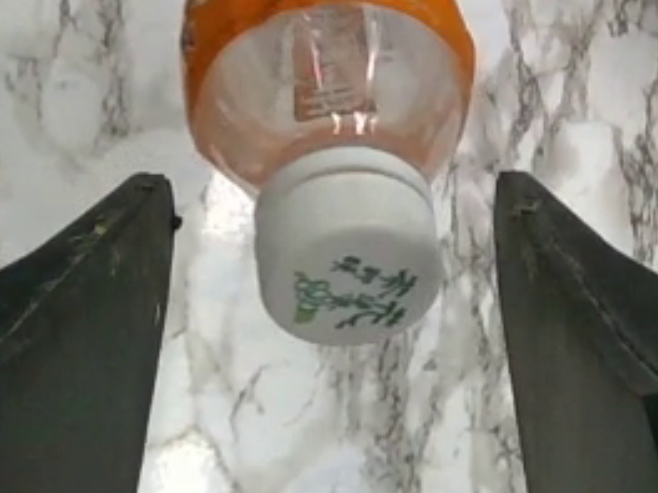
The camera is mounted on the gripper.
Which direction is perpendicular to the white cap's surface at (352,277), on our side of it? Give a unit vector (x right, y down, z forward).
(0.17, 0.73, -0.66)
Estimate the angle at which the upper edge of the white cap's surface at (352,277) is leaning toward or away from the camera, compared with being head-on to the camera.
50° toward.
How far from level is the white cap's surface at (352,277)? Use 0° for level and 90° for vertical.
50°.
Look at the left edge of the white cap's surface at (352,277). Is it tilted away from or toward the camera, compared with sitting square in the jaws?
Toward.
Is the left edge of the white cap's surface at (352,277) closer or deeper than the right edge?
Closer.
